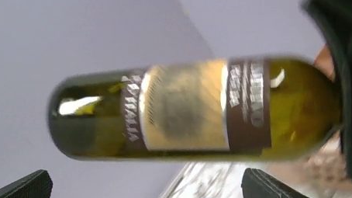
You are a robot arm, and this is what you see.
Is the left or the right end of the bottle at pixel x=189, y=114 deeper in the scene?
Left
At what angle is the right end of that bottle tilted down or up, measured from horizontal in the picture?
Up by 3°
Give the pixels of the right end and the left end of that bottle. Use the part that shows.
x=340, y=106 and x=47, y=121
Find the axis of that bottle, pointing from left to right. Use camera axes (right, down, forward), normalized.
(0.96, -0.07, -0.29)
